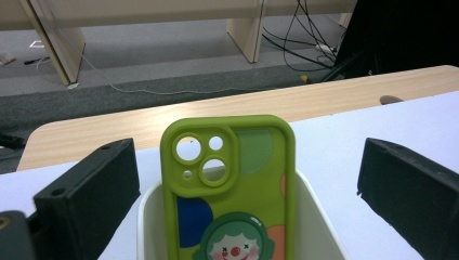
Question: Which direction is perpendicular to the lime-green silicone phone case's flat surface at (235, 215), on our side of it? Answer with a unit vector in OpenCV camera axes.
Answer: [0.17, 0.14, -0.97]

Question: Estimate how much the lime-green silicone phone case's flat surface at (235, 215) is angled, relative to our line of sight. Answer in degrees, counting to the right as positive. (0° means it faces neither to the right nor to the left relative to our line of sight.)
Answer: 13

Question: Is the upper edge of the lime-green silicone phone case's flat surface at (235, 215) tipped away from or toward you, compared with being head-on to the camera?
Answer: toward

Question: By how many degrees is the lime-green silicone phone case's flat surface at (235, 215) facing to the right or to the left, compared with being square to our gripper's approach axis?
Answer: 10° right

